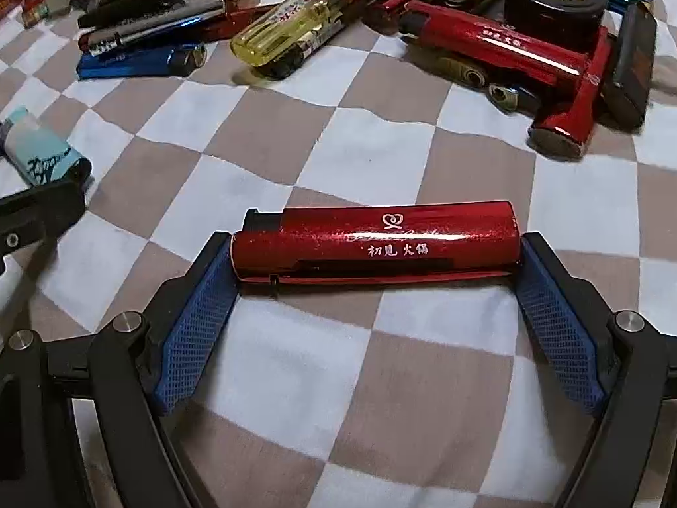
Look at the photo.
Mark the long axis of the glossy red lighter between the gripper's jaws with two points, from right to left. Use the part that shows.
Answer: (519, 237) and (231, 248)
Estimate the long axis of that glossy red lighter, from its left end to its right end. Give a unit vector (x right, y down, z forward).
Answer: [1.00, -0.02, -0.08]
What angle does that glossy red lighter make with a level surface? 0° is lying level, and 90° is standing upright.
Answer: 2 degrees
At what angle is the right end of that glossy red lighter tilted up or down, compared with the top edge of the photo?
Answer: up by 2 degrees
